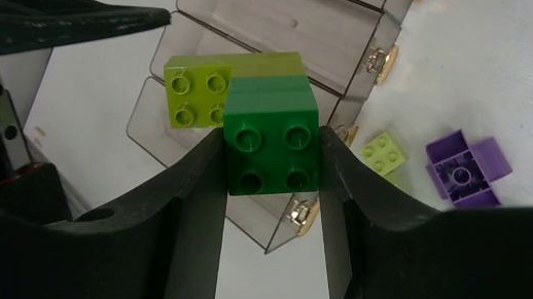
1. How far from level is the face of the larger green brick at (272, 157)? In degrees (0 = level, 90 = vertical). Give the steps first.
Normal (right, down, forward): x=0.02, y=0.41, z=-0.91
Up: x=-0.52, y=0.07, z=-0.85
Result: 38 degrees.
